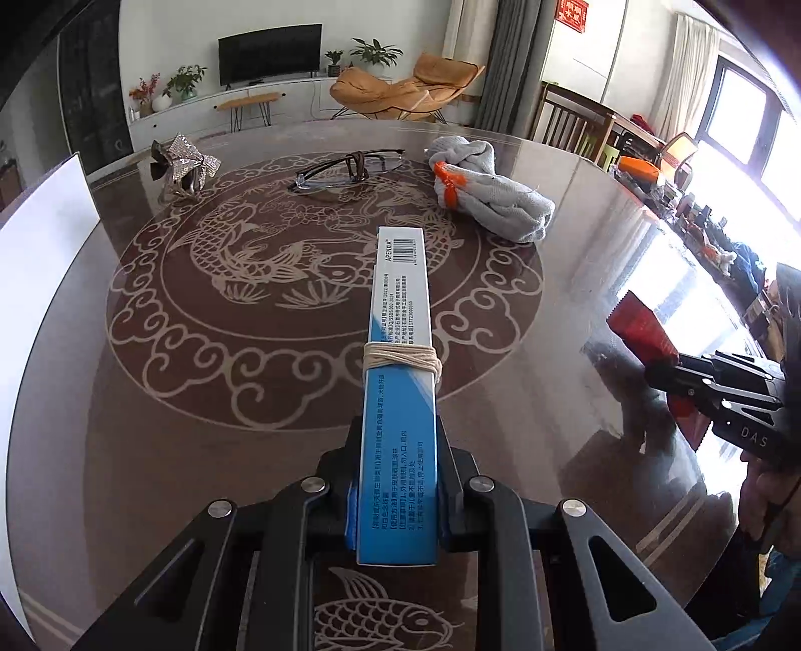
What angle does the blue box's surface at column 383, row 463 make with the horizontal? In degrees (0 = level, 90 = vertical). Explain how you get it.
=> Normal (right, down, forward): (0.01, -0.64, -0.77)
Up: (0.12, -0.63, -0.77)
Result: 6 degrees
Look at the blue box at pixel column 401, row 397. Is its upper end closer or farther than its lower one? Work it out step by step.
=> Ends: upper column 402, row 227; lower column 397, row 567
Axis, lower to upper (right, down, forward): (0.01, -0.77, 0.64)
Result: Farther
